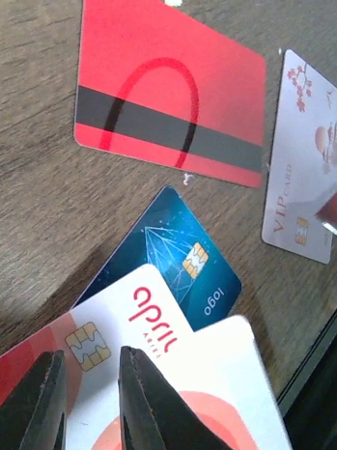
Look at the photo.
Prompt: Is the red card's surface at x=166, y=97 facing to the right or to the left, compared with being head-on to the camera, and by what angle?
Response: 44 degrees right

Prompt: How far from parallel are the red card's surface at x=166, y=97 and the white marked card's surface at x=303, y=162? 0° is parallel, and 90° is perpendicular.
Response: 0 degrees

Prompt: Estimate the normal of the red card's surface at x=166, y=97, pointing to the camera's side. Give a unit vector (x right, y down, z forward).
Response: x=0.68, y=-0.03, z=-0.73

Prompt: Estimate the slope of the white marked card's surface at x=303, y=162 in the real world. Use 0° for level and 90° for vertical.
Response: 0 degrees

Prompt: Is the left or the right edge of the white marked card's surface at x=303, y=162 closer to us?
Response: left

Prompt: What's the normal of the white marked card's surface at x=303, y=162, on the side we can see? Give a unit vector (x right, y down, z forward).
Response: x=0.68, y=-0.03, z=-0.73

